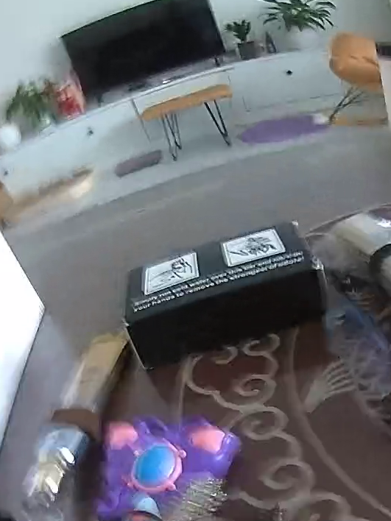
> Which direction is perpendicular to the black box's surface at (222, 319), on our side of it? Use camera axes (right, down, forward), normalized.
(0.04, 0.42, -0.90)
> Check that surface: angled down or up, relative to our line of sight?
down
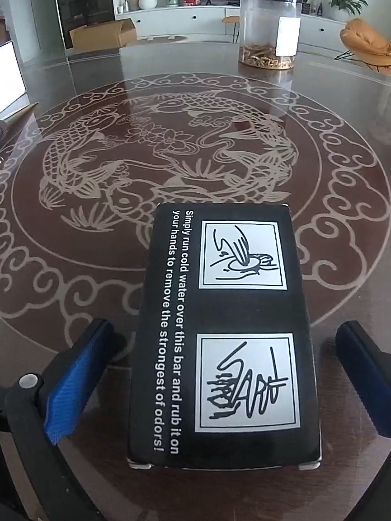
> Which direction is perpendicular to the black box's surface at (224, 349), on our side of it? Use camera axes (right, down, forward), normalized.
(-0.06, -0.54, -0.84)
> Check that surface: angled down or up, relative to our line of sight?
up
